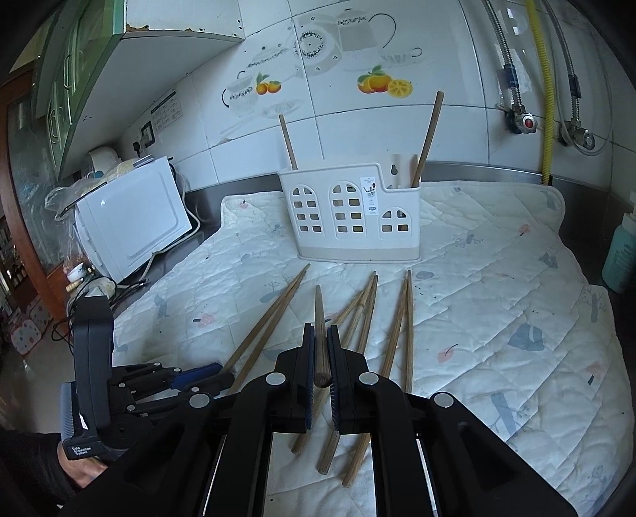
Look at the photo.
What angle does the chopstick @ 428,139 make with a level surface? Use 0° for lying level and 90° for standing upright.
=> 63 degrees.
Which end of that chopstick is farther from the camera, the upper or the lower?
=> Lower.
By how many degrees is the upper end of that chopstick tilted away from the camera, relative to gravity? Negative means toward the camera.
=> -19
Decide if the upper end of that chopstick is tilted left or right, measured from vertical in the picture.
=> Right.
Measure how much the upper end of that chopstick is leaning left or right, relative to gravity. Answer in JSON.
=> {"direction": "right", "degrees": 20}
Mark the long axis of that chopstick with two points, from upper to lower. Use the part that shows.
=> 441,91 and 413,188
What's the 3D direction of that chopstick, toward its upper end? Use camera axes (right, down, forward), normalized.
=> x=0.00, y=-0.57, z=-0.82
